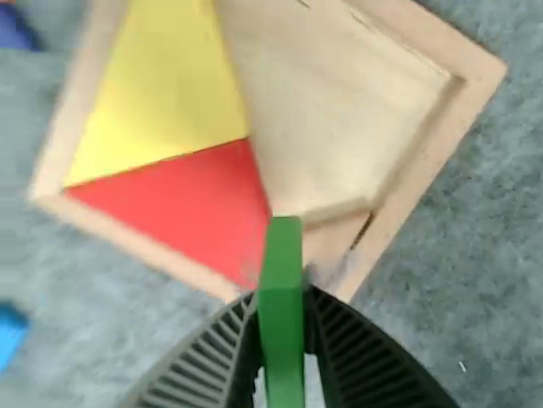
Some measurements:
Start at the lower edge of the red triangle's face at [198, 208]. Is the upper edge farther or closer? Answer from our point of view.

Closer.

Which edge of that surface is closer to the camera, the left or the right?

The right edge.

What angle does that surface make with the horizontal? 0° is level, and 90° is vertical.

2 degrees.

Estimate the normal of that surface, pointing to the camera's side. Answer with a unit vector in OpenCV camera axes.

x=-0.08, y=0.32, z=-0.94

